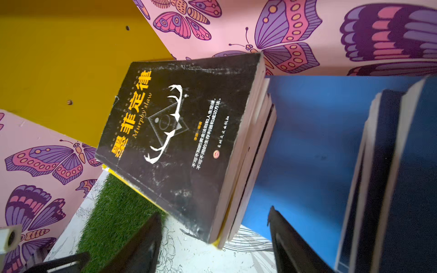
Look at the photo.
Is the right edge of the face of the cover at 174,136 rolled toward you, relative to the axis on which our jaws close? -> yep
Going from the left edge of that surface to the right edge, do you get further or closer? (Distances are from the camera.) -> closer
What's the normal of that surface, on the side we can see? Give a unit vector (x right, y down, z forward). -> (-0.46, -0.21, -0.86)
